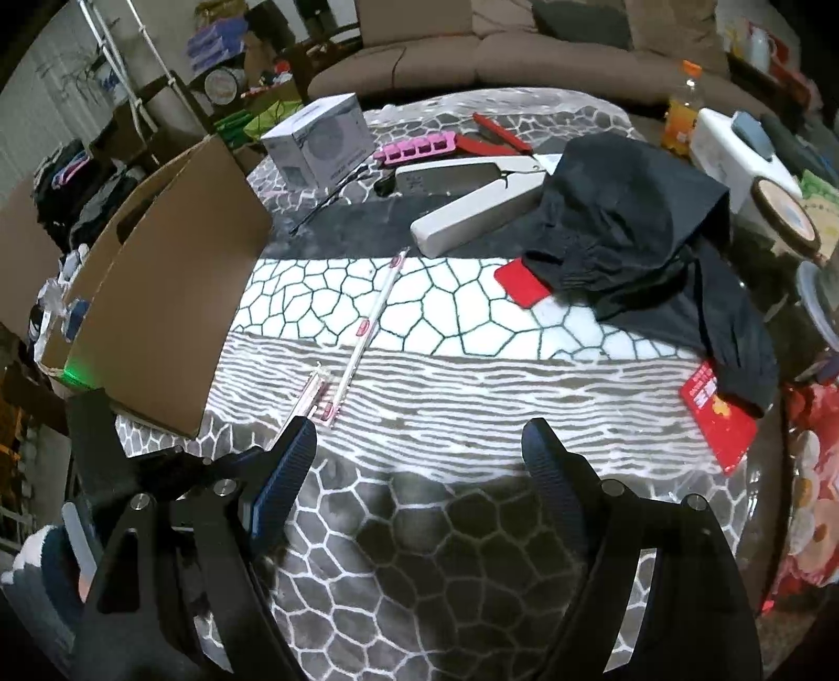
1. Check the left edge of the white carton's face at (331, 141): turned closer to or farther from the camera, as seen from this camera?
closer to the camera
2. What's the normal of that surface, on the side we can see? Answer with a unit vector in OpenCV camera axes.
(0.81, 0.38, -0.44)
